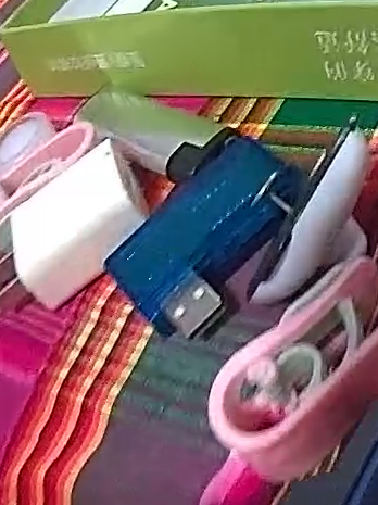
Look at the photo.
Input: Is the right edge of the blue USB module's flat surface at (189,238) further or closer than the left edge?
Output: Closer
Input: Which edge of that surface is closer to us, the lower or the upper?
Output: The lower edge
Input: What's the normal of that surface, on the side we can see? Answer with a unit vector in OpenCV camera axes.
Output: (-0.37, -0.50, -0.78)
